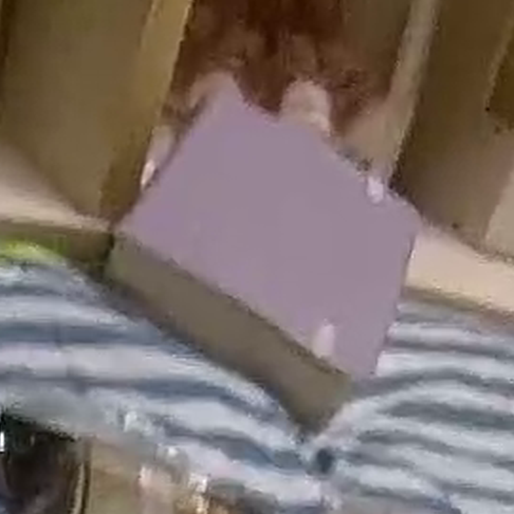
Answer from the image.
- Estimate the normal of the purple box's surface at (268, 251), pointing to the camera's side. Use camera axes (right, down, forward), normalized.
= x=0.43, y=-0.67, z=-0.61
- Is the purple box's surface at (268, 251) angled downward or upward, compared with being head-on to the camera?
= upward
